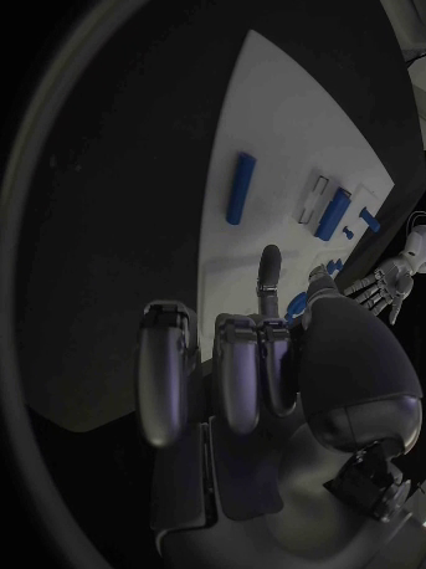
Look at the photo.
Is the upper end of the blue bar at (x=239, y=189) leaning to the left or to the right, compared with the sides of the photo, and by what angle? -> right by 14°
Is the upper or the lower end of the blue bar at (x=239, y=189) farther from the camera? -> lower
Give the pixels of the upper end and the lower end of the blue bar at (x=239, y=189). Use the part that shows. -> (x=249, y=154) and (x=231, y=224)
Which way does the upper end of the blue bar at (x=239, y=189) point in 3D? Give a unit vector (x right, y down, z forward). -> x=0.10, y=-0.70, z=-0.71
